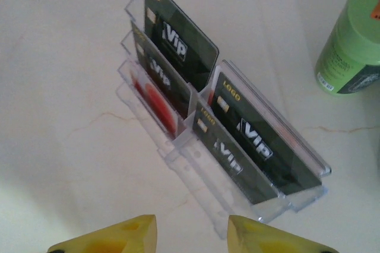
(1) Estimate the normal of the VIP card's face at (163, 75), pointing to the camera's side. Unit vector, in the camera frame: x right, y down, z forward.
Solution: [-0.79, 0.48, -0.38]
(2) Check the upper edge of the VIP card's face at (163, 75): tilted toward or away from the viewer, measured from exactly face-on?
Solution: Toward.
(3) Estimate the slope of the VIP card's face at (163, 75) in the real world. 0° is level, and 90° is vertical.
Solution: 56 degrees.
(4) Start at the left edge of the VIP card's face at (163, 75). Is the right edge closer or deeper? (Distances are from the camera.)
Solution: Closer.
